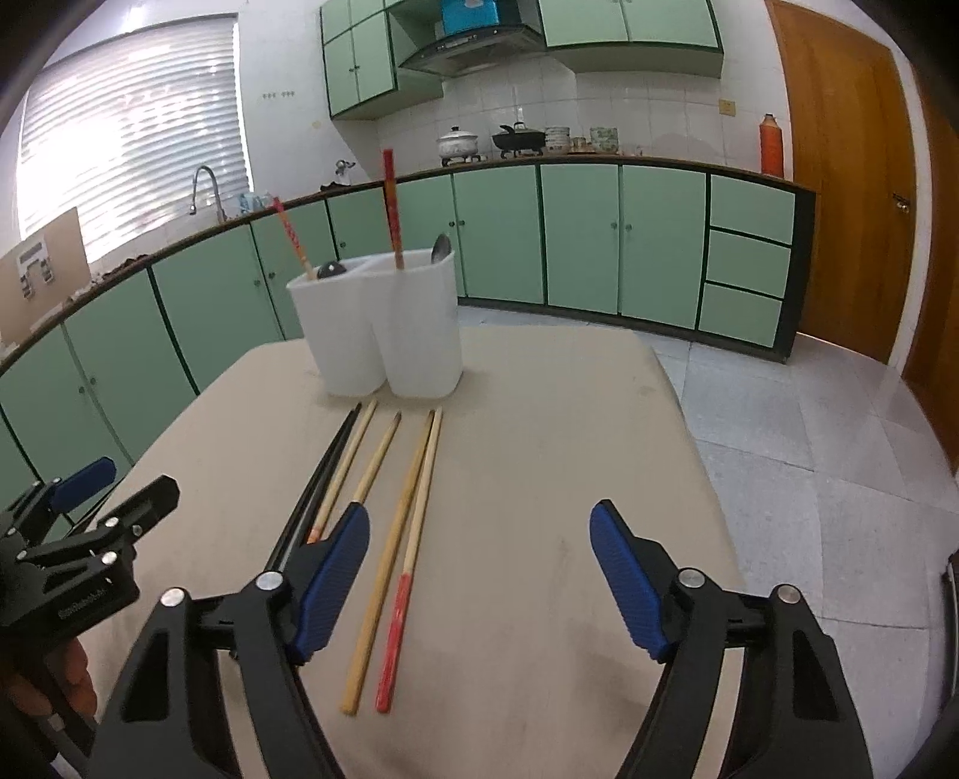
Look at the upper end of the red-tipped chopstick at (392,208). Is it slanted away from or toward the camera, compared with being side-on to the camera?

Toward the camera.

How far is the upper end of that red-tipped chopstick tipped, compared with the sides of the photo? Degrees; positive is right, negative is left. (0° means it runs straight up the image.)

-6

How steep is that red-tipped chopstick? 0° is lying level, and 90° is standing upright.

64 degrees.

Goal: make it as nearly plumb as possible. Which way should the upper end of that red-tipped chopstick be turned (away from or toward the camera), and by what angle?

Turn it 25 degrees away from the camera.

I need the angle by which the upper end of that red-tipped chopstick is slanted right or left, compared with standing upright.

3 degrees right.

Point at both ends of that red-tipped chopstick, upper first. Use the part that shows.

(387,148) and (399,269)

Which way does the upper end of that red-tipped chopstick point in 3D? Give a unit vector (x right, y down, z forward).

[0.05, -0.56, -0.83]

